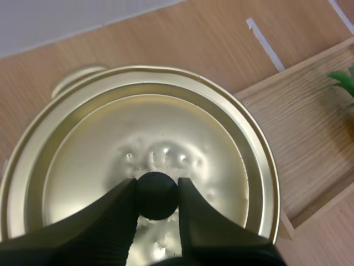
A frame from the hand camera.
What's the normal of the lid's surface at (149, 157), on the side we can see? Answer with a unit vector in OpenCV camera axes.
(0.16, -0.13, -0.98)
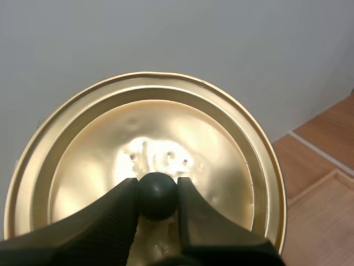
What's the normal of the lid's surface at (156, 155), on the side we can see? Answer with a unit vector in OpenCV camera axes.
(0.08, -0.22, -0.97)
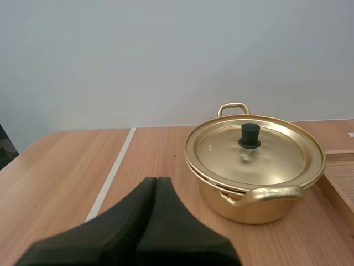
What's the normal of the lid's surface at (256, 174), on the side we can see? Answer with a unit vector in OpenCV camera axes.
(-0.10, -0.87, -0.48)
